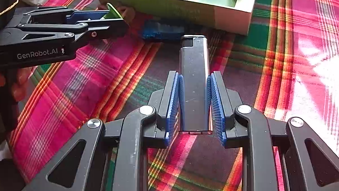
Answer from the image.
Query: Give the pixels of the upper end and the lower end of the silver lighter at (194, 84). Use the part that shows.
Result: (194, 34) and (195, 133)
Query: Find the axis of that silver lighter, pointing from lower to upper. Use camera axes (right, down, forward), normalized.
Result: (0.06, -0.94, 0.33)
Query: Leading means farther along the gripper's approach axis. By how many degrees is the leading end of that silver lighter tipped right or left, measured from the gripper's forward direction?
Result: 0°
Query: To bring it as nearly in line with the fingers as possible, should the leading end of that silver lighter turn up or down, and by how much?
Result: turn it 35° down
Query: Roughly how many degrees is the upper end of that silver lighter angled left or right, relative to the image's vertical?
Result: 1° left
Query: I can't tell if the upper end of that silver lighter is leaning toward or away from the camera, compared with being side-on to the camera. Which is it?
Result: away
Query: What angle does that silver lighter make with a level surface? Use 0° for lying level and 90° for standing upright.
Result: 2°
